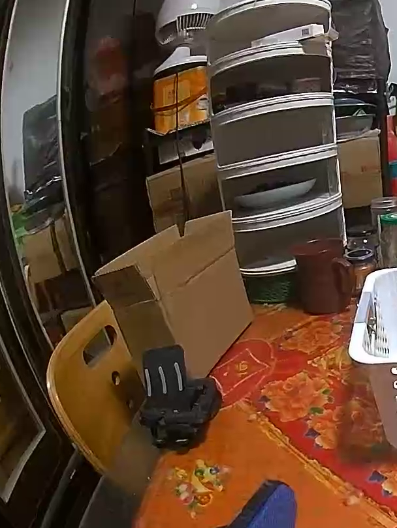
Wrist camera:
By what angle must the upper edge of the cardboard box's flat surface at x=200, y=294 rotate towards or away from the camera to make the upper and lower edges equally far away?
turn it 6 degrees towards the camera
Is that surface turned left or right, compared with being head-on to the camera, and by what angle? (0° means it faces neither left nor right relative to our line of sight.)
51 degrees right
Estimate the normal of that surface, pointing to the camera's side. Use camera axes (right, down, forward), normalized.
(0.78, -0.09, -0.62)
